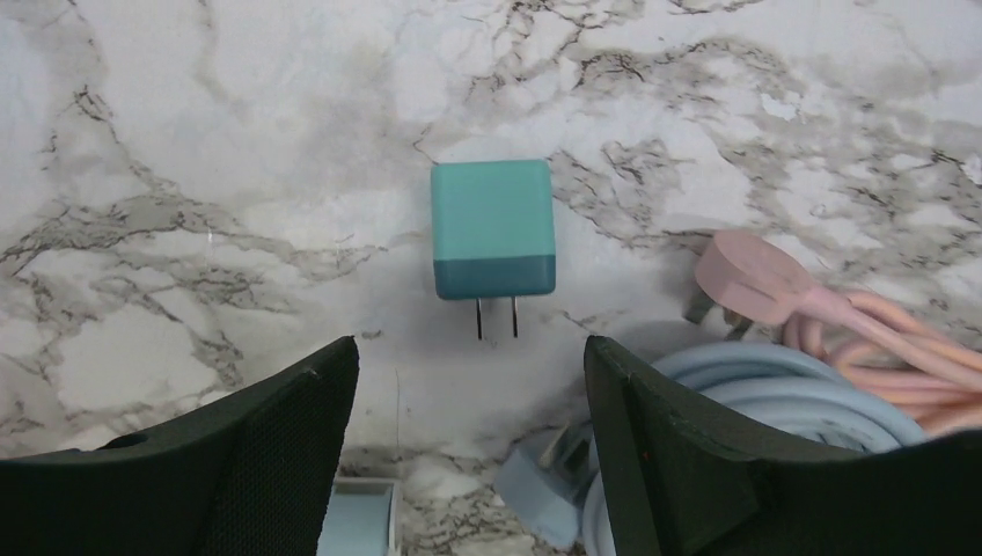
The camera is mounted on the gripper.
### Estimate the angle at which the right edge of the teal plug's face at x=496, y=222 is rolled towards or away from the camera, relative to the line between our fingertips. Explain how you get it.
Normal (right, down, forward): x=0.02, y=0.01, z=-1.00
Line between the fingertips: x=1.00, y=0.00, z=0.00
Result: Away by 1 degree

